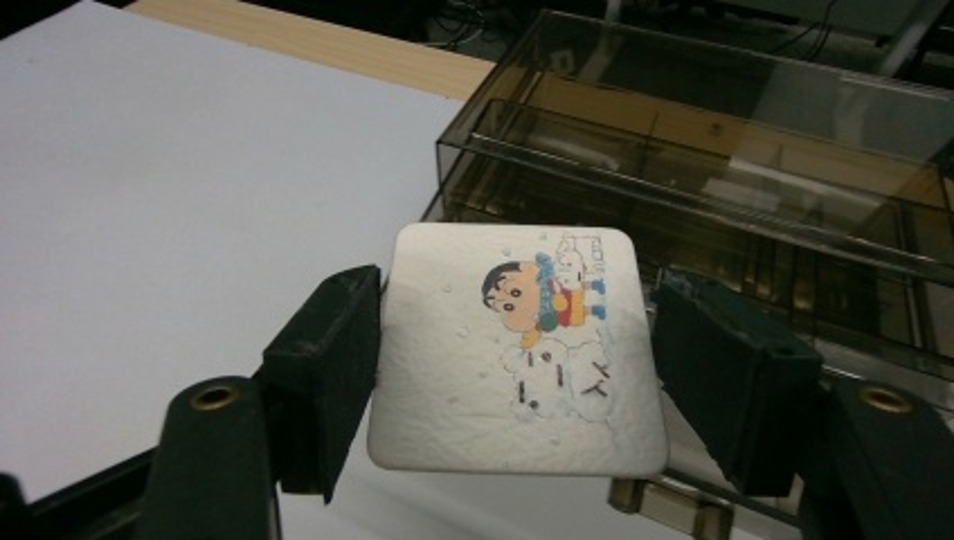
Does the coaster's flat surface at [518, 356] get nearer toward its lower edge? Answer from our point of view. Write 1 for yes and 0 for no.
1

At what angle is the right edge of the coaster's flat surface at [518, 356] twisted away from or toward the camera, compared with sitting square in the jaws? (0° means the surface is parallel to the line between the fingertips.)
0 degrees.

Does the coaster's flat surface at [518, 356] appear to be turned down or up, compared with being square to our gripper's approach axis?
Up.

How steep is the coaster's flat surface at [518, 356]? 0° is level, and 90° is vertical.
12 degrees.

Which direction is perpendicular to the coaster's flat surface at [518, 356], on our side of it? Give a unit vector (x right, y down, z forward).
x=0.00, y=-0.43, z=-0.90

